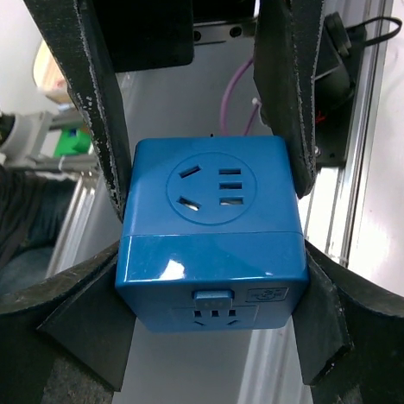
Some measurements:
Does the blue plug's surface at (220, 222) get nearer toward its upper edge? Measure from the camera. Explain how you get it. Normal (right, down, forward): (-0.07, -0.53, -0.84)
Result: no
